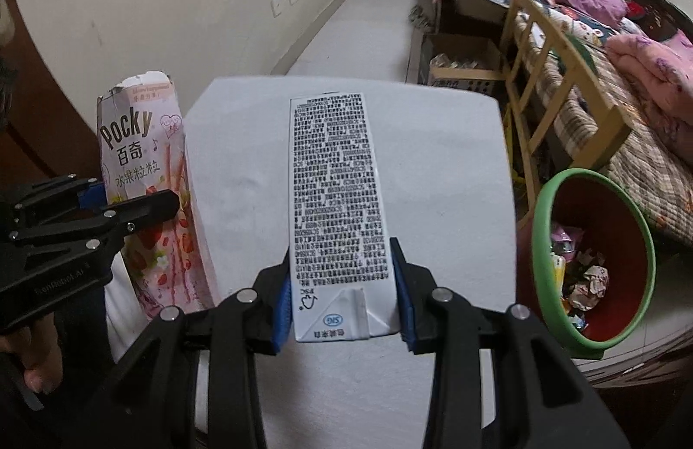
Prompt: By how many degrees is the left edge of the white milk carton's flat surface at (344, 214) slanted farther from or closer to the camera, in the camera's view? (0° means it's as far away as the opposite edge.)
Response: farther by 3 deg

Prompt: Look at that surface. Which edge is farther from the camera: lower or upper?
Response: upper

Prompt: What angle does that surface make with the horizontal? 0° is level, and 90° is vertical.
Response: 8 deg

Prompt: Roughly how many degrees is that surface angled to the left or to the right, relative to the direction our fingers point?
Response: left by 3 deg

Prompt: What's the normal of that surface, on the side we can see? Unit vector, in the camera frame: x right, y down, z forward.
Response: [-0.03, -0.28, -0.96]

